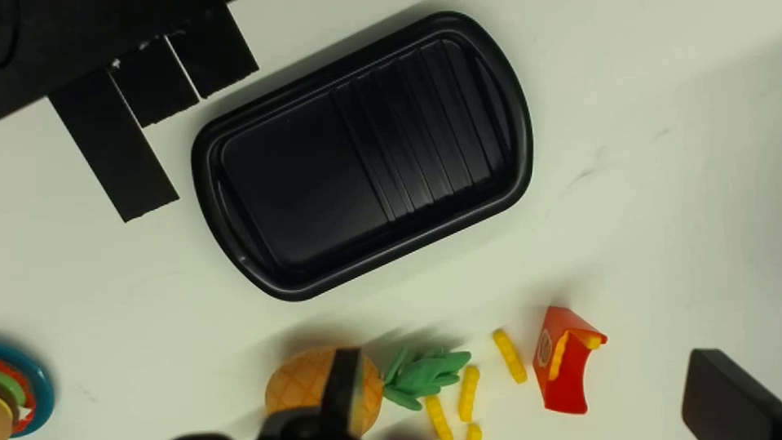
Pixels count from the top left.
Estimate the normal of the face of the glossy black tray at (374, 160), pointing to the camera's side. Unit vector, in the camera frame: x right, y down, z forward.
[0.06, 0.24, -0.97]

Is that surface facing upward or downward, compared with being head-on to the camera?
downward

